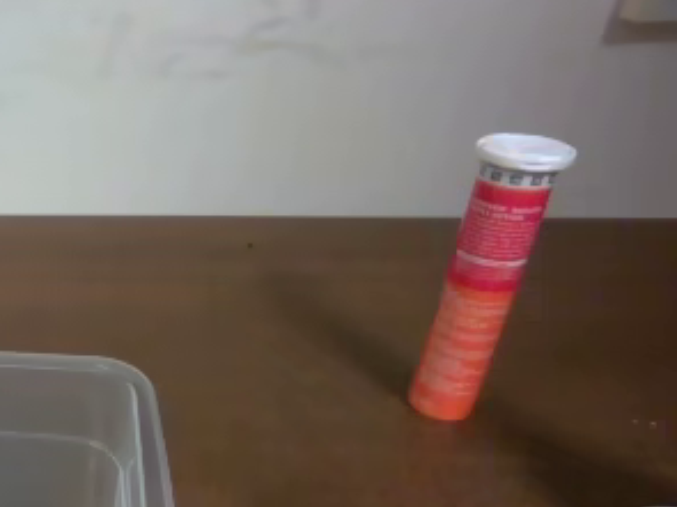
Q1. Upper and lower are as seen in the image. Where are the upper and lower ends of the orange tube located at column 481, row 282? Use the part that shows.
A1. column 528, row 135 and column 437, row 419

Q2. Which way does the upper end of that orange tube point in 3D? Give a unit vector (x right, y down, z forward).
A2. x=0.14, y=-0.87, z=-0.46

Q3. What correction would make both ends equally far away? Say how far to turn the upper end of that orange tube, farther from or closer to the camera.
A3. turn it farther from the camera by 29°

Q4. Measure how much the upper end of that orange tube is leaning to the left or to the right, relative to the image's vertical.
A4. right by 18°

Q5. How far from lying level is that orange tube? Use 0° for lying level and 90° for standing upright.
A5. 87°

